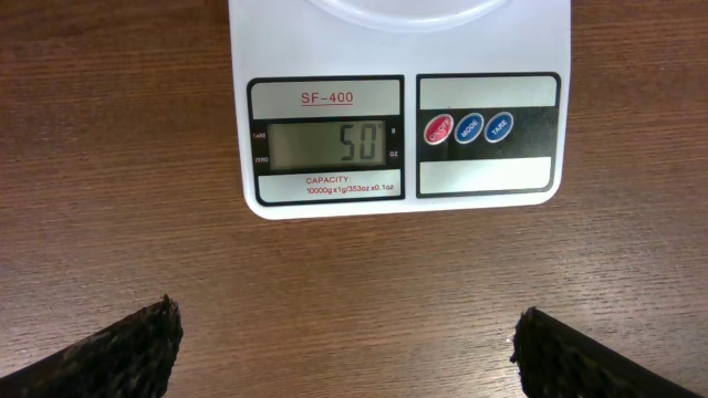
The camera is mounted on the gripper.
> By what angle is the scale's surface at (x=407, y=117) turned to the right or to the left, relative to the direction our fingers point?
Right by 6 degrees.
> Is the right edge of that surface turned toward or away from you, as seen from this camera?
Away.
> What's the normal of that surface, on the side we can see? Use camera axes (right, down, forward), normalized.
[0.10, 0.18, -0.98]
